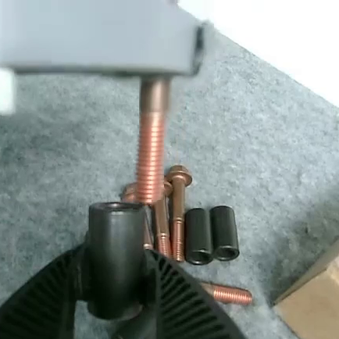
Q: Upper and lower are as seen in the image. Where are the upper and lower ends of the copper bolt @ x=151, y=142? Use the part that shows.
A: x=155, y=77 and x=147, y=204
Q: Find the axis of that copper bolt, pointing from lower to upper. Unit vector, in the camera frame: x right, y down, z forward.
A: x=0.08, y=-0.97, z=-0.24
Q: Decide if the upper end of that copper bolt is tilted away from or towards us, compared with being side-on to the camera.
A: Towards
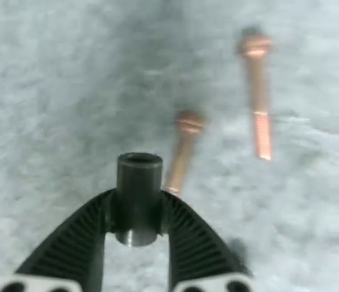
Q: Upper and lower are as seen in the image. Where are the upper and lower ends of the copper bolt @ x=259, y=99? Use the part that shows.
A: x=253, y=35 and x=265, y=160
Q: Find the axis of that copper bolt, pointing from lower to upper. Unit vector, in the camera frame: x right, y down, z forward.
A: x=-0.12, y=-0.99, z=-0.08
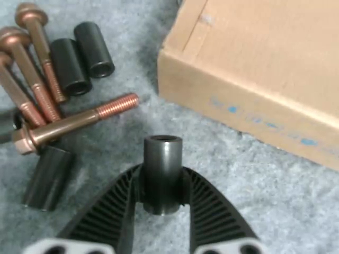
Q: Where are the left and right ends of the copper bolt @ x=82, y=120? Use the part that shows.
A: x=15, y=146 and x=138, y=98
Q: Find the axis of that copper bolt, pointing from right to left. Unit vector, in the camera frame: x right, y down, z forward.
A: x=-0.88, y=0.40, z=-0.28
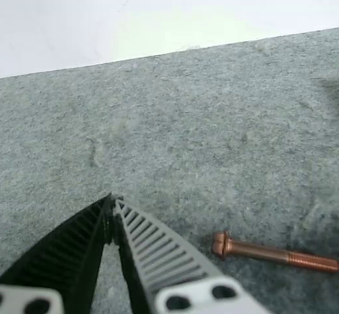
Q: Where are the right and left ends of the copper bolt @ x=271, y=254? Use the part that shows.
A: x=338, y=266 and x=213, y=243
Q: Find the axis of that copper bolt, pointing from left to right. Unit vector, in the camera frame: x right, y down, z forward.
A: x=0.98, y=0.12, z=-0.13
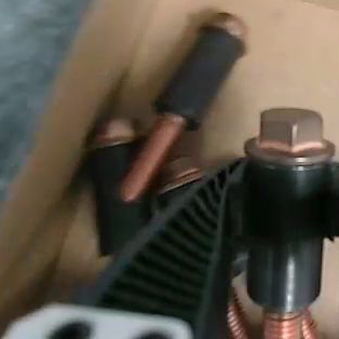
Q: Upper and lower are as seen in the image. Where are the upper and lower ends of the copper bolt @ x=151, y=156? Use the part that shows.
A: x=175, y=113 and x=126, y=200
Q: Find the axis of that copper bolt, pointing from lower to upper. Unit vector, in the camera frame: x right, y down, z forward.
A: x=0.45, y=-0.89, z=0.06
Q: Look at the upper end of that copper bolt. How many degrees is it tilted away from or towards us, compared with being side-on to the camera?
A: Away by 4°
